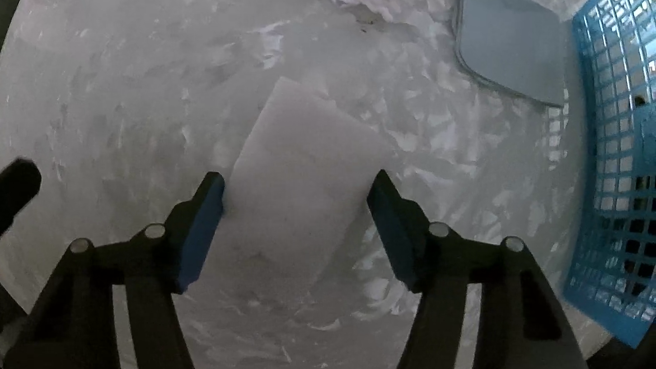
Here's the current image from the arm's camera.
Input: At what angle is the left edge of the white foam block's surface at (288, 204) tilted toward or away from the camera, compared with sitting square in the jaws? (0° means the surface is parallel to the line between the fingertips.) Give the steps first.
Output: Normal (right, down, forward): [0.04, 0.07, -1.00]
Line between the fingertips: [0.99, -0.01, 0.12]
Result: Away by 5 degrees.
